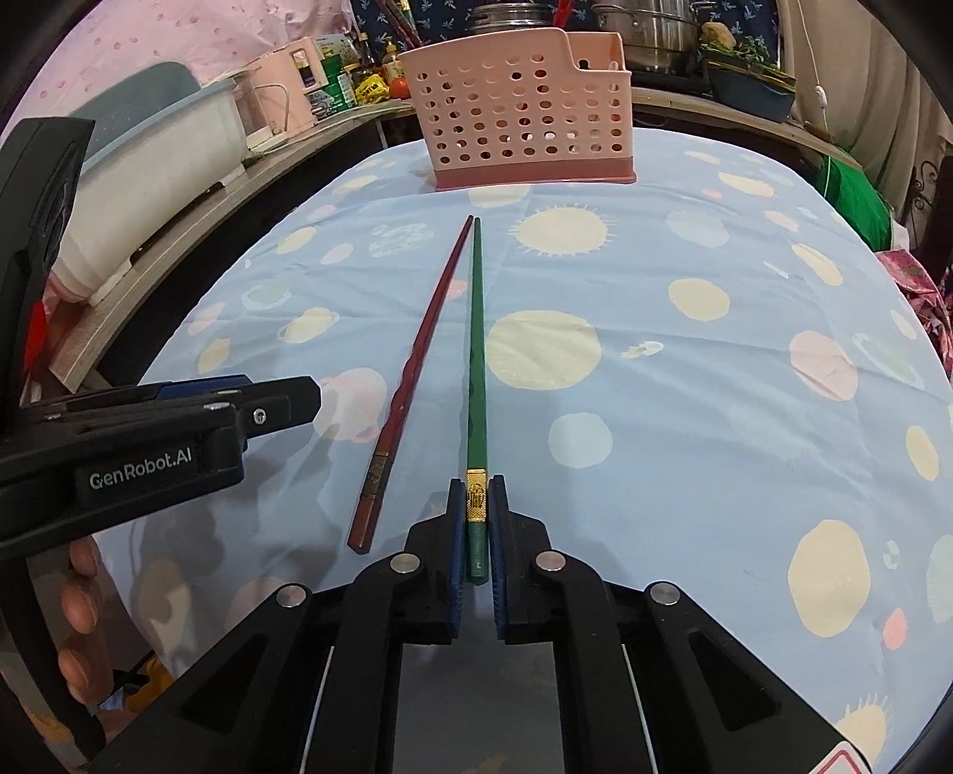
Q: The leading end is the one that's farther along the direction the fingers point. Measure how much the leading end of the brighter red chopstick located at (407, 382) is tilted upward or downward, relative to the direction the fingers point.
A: 40° up.
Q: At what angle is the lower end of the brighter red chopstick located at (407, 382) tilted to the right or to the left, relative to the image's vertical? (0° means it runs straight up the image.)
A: 19° left.
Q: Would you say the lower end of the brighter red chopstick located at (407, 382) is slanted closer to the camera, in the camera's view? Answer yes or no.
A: Yes.
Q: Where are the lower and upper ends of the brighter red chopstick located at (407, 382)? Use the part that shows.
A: (355, 552) and (471, 215)
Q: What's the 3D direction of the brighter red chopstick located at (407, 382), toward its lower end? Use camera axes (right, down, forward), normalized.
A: [-0.16, 0.78, -0.60]
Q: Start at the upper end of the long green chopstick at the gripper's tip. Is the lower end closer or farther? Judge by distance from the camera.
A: Closer.
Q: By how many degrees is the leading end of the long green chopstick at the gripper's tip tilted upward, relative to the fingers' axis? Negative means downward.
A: 37
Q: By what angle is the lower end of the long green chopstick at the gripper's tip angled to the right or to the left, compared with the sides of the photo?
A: 0°.
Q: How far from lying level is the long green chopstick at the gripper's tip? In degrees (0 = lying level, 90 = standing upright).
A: 2°.
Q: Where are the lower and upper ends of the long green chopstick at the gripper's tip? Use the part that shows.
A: (477, 584) and (476, 218)
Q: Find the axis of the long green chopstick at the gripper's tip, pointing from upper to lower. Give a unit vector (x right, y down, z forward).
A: [0.00, 0.76, -0.65]
